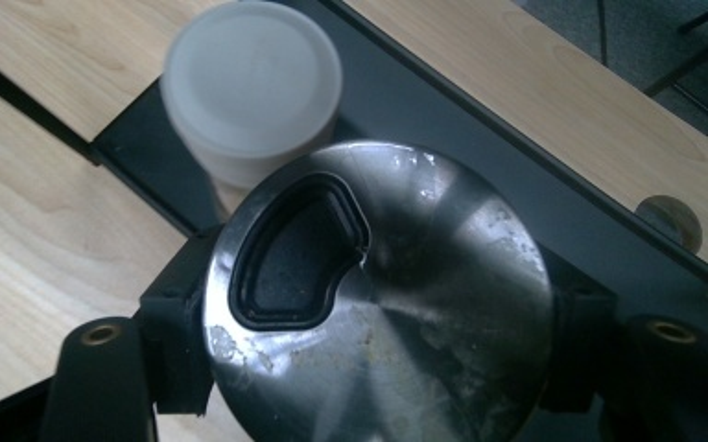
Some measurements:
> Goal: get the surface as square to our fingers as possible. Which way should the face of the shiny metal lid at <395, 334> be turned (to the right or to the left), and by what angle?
Turn it 4 degrees right
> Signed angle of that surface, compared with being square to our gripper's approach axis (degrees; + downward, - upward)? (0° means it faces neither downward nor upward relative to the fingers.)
-27
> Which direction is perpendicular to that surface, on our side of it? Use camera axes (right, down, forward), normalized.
(0.04, -0.17, -0.99)
